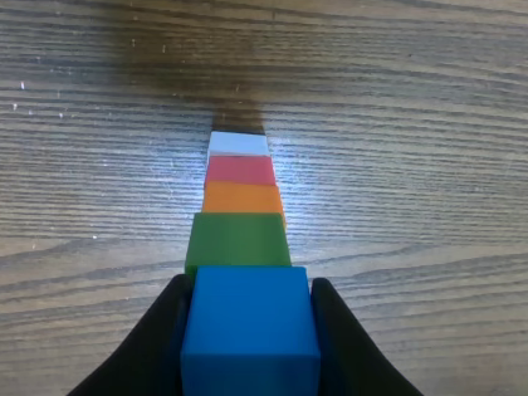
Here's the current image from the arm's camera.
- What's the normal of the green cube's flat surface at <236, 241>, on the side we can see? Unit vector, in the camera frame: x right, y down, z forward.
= (0.09, -0.87, -0.49)
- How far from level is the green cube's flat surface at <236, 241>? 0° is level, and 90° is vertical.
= 85 deg
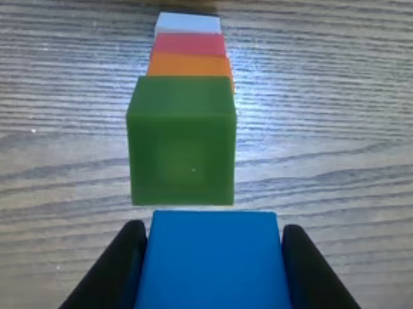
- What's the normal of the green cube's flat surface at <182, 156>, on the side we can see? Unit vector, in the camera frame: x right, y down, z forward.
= (0.04, 0.44, -0.90)
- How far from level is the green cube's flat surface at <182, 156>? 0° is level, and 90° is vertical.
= 2 deg
